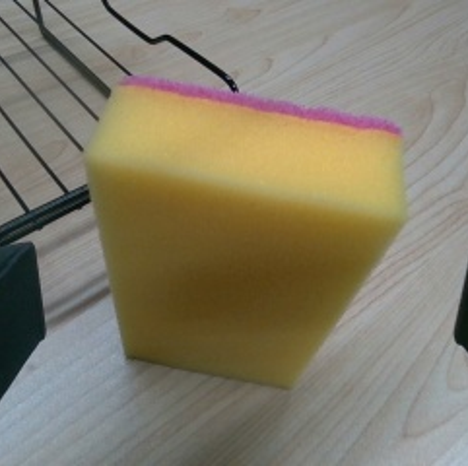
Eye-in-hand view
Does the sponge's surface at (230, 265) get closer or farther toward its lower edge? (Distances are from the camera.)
farther

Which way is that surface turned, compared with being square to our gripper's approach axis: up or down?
down

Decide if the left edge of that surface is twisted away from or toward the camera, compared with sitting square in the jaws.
away

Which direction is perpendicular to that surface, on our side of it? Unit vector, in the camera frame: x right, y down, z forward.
[-0.14, 0.76, -0.63]

